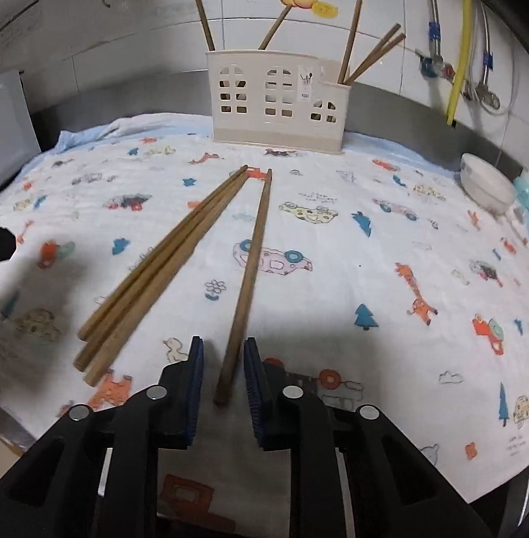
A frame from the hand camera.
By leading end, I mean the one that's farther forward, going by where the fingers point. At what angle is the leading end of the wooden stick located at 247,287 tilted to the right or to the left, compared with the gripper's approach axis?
16 degrees to the right.
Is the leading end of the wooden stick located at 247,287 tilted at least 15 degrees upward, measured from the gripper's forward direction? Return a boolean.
True
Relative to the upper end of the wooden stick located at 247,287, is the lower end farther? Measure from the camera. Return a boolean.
False
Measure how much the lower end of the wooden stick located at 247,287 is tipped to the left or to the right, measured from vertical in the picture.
12 degrees to the left.
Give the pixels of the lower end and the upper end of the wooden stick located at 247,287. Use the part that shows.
219,405 and 270,168
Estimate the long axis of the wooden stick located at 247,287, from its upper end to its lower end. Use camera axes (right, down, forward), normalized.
[-0.12, 0.72, -0.69]
